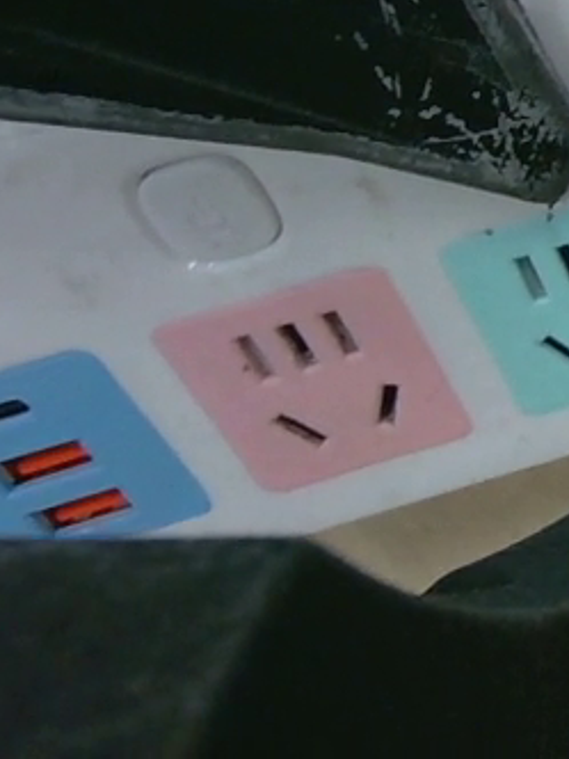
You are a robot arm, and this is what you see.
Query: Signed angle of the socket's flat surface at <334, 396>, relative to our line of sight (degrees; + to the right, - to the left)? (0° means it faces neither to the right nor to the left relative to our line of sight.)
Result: -18
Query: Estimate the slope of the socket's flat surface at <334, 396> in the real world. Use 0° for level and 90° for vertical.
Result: 49 deg
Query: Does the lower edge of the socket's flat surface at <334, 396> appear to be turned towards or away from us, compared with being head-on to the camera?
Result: away from us
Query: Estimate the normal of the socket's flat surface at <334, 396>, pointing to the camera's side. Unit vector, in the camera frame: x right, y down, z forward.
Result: (-0.29, 0.57, -0.77)
